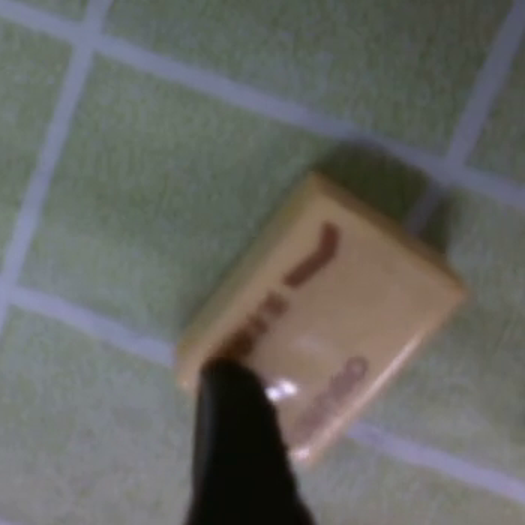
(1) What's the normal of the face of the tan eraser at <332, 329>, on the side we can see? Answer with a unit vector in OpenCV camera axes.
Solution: x=0.00, y=0.37, z=-0.93
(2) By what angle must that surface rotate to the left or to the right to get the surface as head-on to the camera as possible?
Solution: turn it 4 degrees left
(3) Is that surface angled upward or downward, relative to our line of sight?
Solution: down
